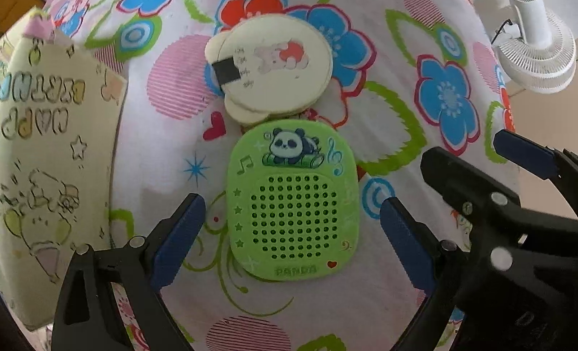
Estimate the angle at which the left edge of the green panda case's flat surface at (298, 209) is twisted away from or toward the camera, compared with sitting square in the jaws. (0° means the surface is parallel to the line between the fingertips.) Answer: 3° toward the camera
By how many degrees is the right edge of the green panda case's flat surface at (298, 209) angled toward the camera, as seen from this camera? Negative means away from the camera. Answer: -5
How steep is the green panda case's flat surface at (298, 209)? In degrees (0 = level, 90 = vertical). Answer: 1°
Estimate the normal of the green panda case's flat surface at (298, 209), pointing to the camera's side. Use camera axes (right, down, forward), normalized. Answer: [0.05, -0.03, -1.00]
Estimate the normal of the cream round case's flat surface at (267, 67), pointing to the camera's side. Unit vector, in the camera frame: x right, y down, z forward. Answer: [0.08, -0.03, -1.00]
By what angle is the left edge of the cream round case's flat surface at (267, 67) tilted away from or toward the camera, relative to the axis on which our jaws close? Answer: 4° toward the camera
